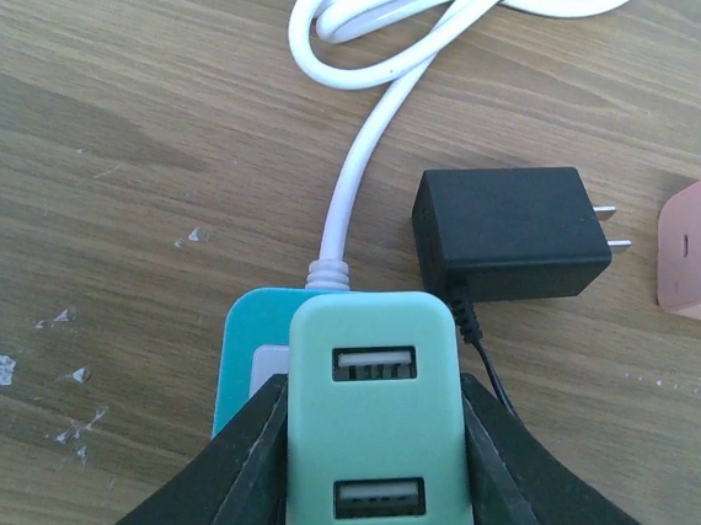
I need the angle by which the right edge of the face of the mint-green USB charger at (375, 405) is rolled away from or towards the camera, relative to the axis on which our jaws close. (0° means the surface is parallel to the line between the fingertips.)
1 deg away

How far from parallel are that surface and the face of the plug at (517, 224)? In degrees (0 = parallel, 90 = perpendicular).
17 deg

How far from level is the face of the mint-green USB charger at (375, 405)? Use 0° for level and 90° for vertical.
8 deg

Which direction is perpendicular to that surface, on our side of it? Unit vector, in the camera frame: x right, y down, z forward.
x=-0.03, y=-0.20, z=-0.98

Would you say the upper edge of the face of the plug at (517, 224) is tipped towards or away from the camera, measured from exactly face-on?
Away

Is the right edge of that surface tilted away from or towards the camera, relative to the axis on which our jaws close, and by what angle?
7 deg away

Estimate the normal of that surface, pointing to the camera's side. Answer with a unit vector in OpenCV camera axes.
x=0.07, y=-0.47, z=-0.88

